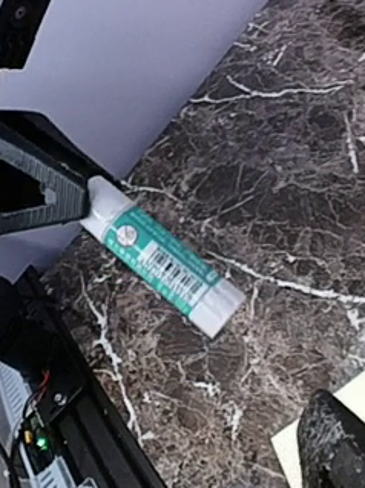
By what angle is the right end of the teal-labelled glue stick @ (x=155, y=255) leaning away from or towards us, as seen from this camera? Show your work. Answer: Ends: right (x=230, y=318); left (x=81, y=191)
Axis, left to right (right, down, forward): (0.76, 0.64, -0.09)
Result: 7° towards us.
